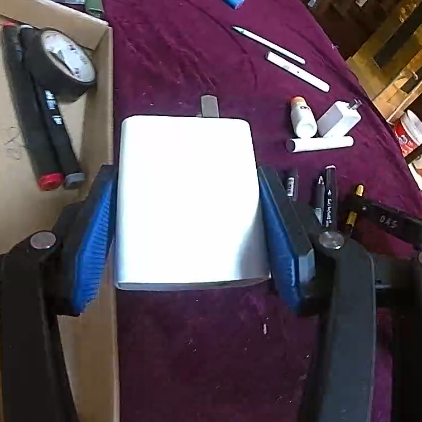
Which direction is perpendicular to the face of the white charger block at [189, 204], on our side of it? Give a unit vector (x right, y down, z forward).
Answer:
x=0.20, y=-0.32, z=-0.93
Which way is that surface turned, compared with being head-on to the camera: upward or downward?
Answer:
upward
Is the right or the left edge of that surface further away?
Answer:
the right edge
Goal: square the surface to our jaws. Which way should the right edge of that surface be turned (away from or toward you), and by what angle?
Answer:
turn it 7° toward me
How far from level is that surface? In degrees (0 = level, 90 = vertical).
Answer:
23°
